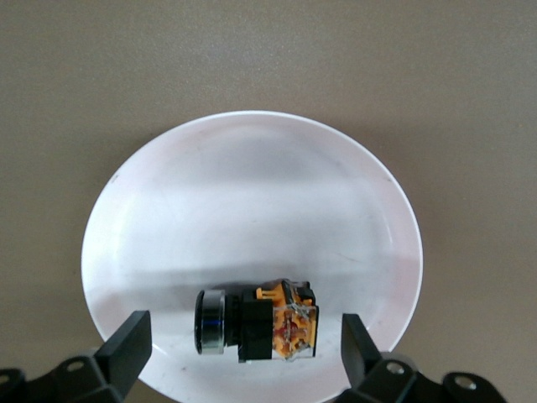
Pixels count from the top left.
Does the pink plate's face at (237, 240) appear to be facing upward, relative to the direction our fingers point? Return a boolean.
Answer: False
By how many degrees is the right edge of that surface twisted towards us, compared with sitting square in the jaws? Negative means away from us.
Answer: -2
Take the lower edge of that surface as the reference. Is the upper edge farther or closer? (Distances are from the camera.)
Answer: Closer
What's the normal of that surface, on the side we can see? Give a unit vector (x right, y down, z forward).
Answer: [0.04, 0.27, -0.96]
